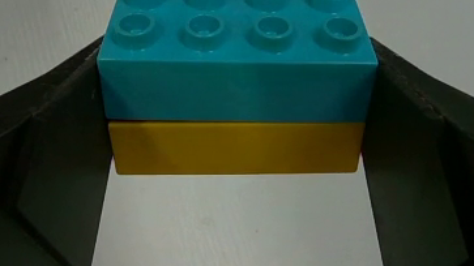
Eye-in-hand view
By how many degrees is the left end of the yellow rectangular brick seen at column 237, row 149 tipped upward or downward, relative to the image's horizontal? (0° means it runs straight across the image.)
0°

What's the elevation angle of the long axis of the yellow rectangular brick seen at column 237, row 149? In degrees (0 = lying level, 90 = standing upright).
12°

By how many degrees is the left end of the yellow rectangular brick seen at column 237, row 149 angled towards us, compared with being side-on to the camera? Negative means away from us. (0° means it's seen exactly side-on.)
2

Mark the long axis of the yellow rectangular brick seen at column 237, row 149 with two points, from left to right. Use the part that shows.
column 108, row 149 and column 365, row 149

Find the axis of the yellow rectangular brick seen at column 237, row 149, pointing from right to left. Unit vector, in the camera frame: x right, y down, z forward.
(-1.00, 0.00, -0.04)

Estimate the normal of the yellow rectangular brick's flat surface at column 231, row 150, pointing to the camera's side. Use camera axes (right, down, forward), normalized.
(0.02, 0.76, -0.65)

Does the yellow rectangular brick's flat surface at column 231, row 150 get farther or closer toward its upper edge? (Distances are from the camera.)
Closer

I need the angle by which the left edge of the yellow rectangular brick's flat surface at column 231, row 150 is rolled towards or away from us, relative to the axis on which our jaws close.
2° towards

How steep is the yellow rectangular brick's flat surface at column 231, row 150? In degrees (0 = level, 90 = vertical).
47°

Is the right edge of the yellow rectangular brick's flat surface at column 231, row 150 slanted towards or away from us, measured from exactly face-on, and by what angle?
1° away

